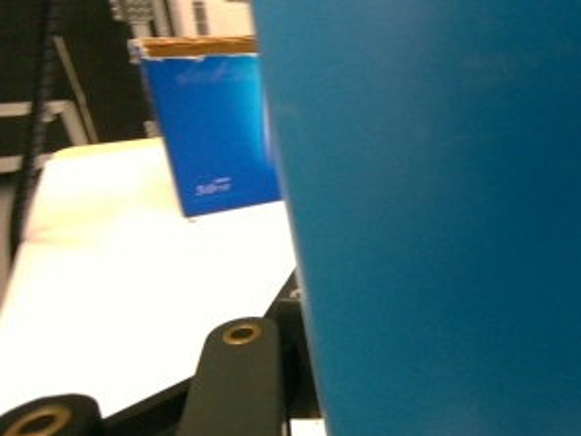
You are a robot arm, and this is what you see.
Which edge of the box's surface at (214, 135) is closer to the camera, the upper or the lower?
the upper edge
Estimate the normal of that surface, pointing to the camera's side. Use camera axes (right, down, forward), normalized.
[0.28, 0.48, -0.84]
